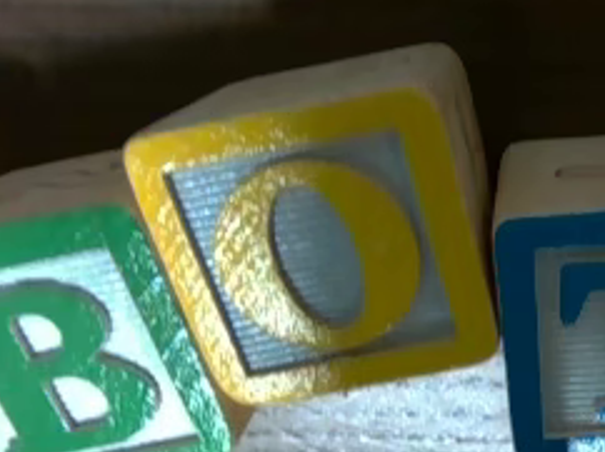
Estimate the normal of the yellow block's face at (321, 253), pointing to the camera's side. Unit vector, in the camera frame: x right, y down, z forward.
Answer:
(-0.24, 0.31, -0.92)
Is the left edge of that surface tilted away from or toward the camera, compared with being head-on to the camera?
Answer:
away from the camera
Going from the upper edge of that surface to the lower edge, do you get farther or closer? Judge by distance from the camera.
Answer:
farther
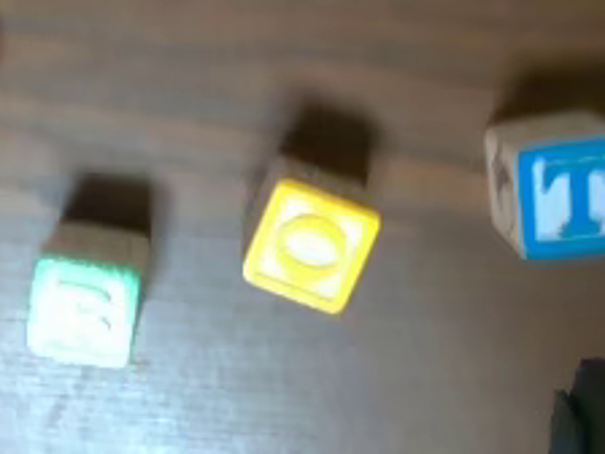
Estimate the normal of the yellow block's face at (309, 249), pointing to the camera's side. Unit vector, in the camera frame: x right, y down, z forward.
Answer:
(0.06, 0.32, -0.95)
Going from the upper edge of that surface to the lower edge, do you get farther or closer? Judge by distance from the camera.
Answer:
farther
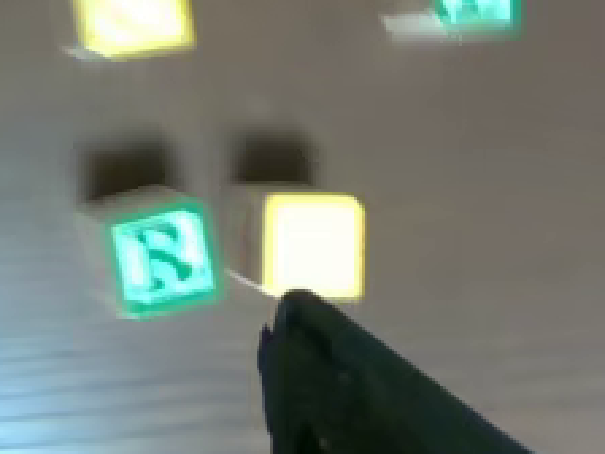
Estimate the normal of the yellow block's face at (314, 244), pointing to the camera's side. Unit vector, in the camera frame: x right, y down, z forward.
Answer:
(0.46, 0.14, -0.88)
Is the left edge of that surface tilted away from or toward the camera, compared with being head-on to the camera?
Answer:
toward the camera
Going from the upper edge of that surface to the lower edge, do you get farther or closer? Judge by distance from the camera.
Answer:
farther
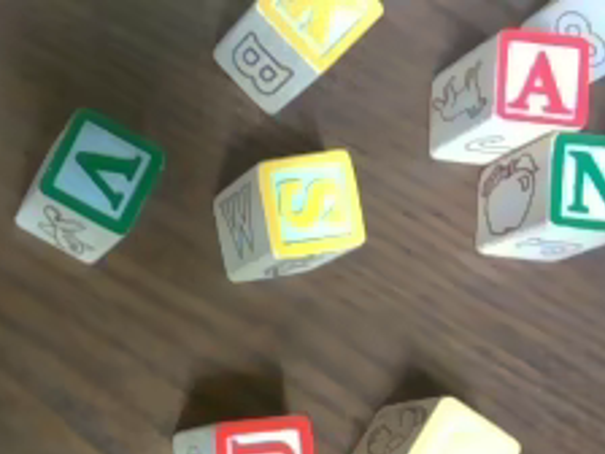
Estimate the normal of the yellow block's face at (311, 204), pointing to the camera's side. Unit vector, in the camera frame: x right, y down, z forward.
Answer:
(0.46, -0.27, -0.84)
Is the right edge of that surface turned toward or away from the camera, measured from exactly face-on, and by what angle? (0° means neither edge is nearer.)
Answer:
29° away from the camera
